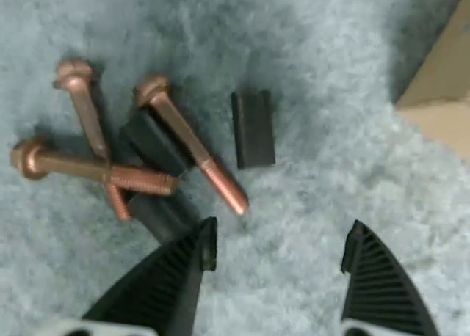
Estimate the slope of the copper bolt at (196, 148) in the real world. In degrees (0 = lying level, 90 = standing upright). 3°
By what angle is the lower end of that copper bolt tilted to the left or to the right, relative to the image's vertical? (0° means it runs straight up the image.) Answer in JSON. {"direction": "right", "degrees": 37}
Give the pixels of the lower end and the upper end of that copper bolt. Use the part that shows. (244, 212) and (143, 80)
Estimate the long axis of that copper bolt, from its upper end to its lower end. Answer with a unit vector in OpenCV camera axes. [0.60, 0.80, 0.10]
